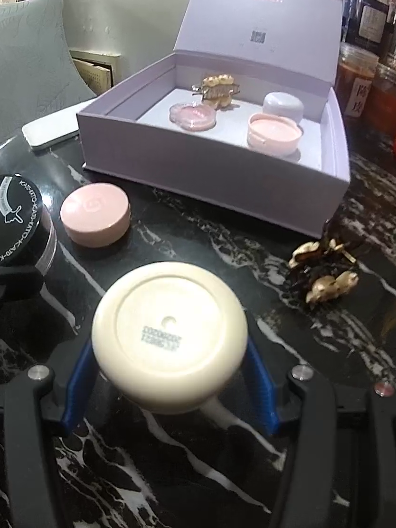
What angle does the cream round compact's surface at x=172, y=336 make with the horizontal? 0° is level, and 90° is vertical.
5°
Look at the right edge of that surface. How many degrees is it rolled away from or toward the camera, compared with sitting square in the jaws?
Toward the camera by 5°
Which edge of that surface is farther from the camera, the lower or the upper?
The upper edge
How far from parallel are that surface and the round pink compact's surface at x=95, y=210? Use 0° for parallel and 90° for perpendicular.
4°
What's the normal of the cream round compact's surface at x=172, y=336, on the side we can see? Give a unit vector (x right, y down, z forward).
x=0.00, y=-0.52, z=-0.85
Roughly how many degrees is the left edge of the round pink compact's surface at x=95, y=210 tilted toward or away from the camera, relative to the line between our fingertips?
Away from the camera by 1°
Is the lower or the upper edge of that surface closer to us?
The lower edge
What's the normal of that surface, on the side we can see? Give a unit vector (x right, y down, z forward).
x=0.07, y=-0.55, z=-0.83
